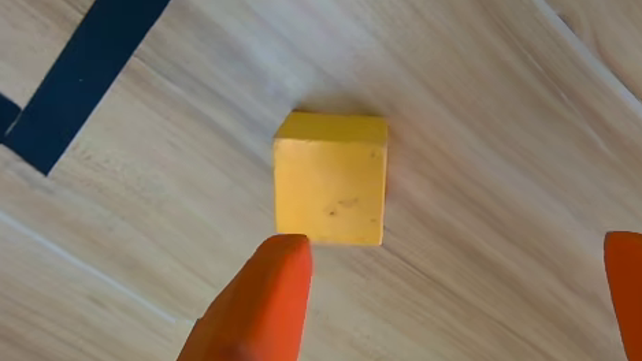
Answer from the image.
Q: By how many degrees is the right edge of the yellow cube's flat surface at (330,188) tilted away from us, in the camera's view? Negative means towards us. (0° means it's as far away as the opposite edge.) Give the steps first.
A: Normal (right, down, forward): x=-0.13, y=0.34, z=-0.93
Result: -7
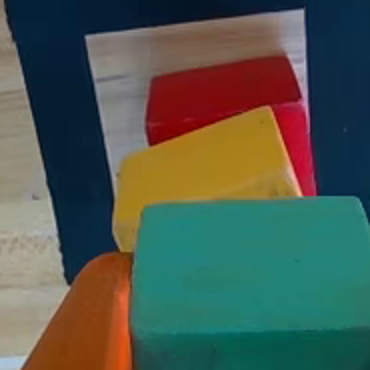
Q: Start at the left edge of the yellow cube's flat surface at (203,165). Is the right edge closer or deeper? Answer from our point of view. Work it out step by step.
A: Normal (right, down, forward): x=-0.36, y=-0.79, z=-0.50
Result: closer
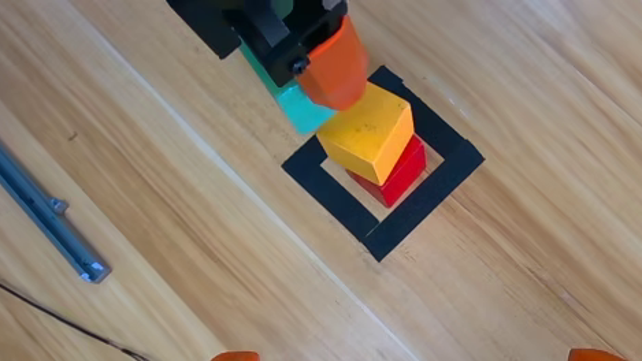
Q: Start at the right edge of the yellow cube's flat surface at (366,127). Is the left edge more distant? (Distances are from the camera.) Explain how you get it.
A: Normal (right, down, forward): x=-0.27, y=-0.32, z=-0.91
Result: yep
